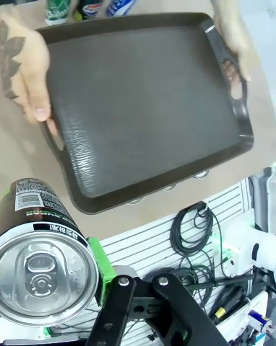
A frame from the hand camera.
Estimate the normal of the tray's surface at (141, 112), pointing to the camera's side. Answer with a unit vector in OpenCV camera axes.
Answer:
(0.40, 0.01, -0.91)
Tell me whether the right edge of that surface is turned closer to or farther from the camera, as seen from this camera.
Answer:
farther from the camera
